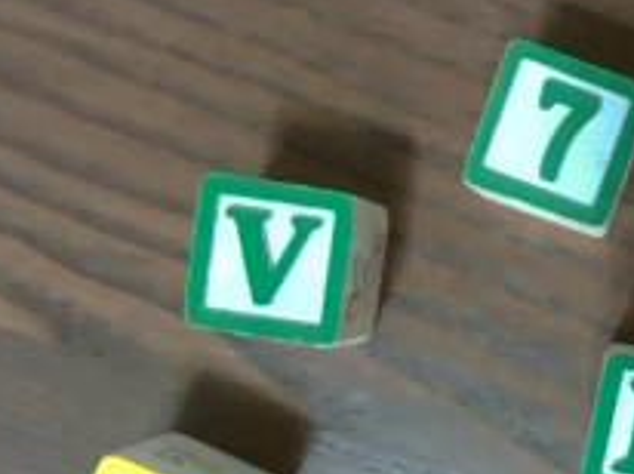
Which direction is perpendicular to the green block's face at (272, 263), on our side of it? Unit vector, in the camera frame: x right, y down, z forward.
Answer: [-0.26, -0.06, -0.96]
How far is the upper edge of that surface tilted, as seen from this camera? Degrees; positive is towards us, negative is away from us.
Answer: -2
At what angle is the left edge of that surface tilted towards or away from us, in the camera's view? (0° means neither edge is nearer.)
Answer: Away by 18°.
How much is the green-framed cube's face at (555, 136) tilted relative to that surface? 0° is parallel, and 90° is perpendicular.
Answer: 1°.
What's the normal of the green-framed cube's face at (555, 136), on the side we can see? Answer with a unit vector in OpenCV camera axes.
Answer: [-0.25, -0.05, -0.97]
